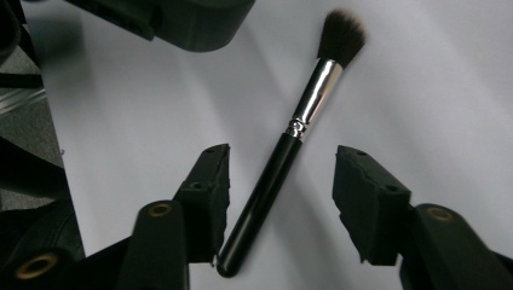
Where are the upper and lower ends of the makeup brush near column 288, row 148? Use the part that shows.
column 355, row 15 and column 223, row 276
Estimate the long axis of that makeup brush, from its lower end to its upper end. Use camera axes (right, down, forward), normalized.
[0.46, -0.87, 0.16]
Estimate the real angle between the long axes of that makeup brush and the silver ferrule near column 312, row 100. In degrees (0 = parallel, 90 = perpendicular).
1 deg
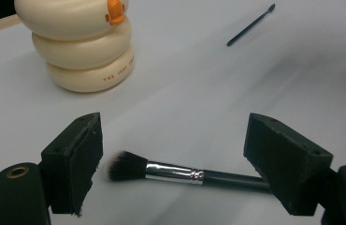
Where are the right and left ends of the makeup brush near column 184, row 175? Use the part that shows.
column 269, row 185 and column 108, row 165
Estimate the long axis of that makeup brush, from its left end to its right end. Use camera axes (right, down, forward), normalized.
[0.99, 0.10, 0.00]
